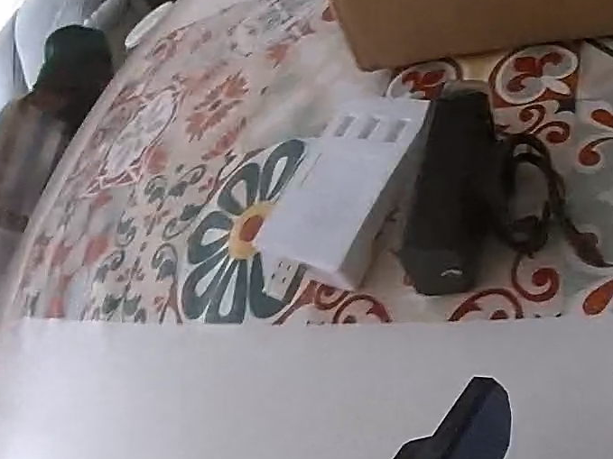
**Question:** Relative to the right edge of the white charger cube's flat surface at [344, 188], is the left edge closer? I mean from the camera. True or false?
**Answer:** False

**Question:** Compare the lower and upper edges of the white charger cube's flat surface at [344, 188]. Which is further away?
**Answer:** Upper

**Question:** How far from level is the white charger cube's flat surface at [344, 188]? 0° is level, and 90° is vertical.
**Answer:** 1°

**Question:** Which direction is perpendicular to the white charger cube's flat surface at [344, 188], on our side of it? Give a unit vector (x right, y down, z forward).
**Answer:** [-0.53, -0.57, -0.62]

